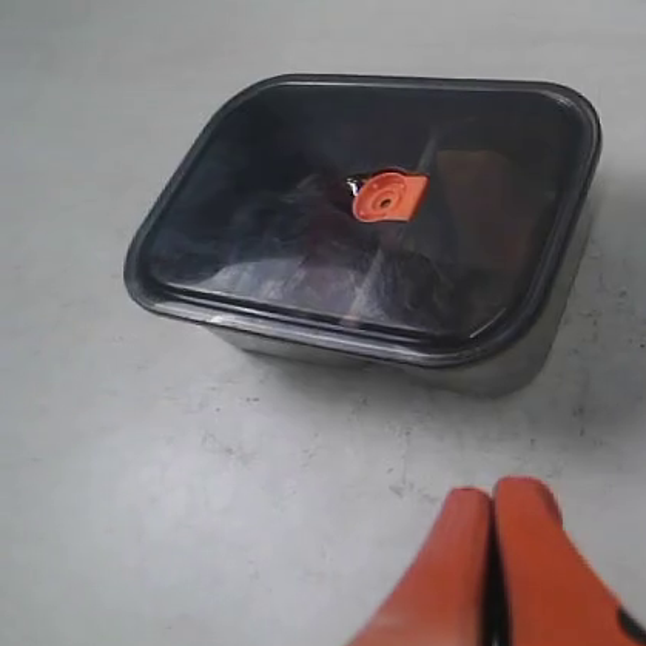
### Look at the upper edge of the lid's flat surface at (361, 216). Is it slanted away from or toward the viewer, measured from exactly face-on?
away from the viewer

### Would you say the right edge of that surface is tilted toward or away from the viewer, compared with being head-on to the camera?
toward the viewer

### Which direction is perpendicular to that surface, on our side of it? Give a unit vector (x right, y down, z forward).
(-0.42, -0.53, -0.74)

